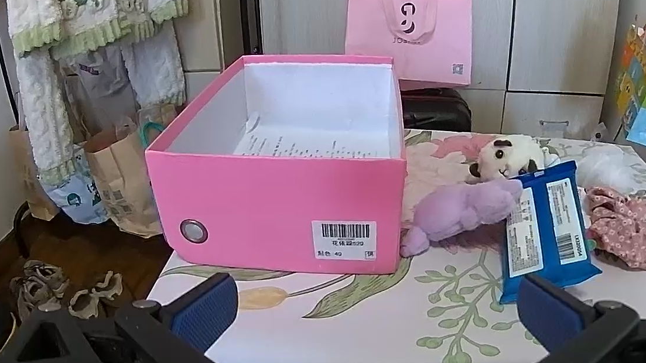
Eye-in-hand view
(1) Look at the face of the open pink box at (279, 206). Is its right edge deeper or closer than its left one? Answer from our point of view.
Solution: Closer
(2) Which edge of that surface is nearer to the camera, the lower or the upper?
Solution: The upper edge
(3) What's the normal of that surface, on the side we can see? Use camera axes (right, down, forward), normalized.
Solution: [-0.11, 0.52, -0.85]
